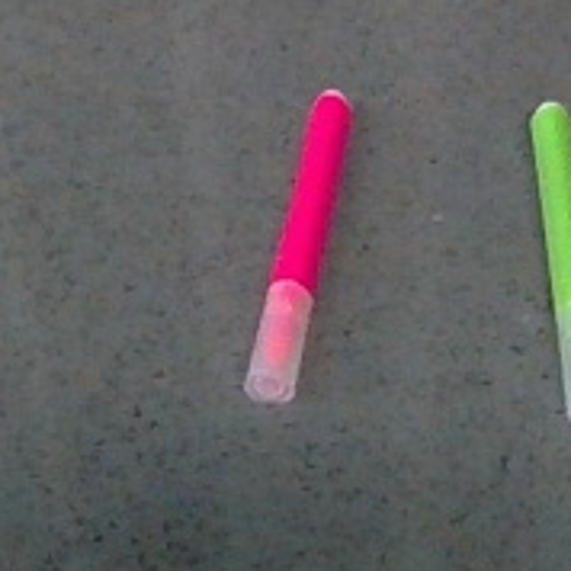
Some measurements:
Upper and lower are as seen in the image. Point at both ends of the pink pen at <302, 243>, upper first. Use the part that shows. <337, 91> and <266, 404>
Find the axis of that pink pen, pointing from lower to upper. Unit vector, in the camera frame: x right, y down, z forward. [0.18, -0.74, 0.65]
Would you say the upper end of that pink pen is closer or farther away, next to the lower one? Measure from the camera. Farther away.
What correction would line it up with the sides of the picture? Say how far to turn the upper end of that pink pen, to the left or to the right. Turn it to the left by 13°.
